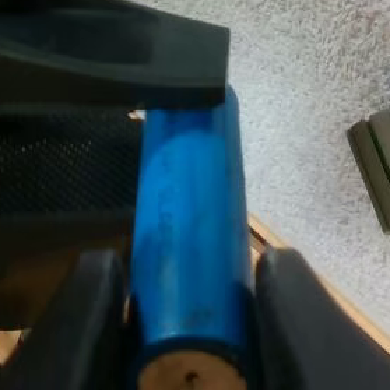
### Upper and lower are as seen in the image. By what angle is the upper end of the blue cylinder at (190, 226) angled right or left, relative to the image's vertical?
0 deg

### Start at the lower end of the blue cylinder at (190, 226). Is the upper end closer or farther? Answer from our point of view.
farther

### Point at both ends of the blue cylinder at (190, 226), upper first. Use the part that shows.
(190, 90) and (191, 372)

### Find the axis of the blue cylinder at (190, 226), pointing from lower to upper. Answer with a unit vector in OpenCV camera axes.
[0.00, -0.51, 0.86]

